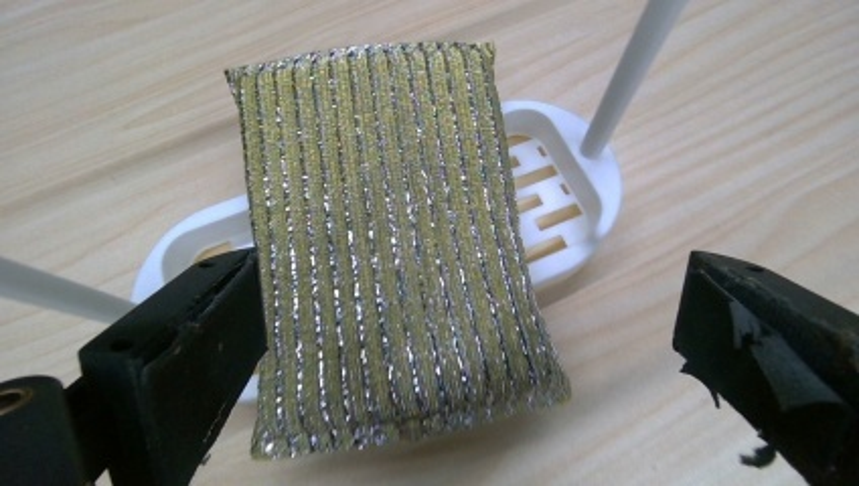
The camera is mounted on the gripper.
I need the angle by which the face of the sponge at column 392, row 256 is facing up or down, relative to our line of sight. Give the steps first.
Normal (right, down, forward): (0.00, -0.27, -0.96)
Result: 14° up.
